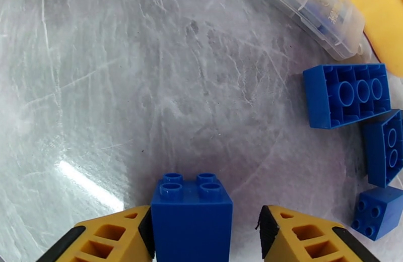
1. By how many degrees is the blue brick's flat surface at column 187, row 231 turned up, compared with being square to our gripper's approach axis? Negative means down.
31
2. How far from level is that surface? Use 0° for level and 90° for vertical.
5 degrees
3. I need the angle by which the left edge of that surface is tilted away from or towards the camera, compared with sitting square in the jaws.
Towards the camera by 3 degrees
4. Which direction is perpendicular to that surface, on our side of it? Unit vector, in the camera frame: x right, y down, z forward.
x=0.02, y=0.03, z=-1.00
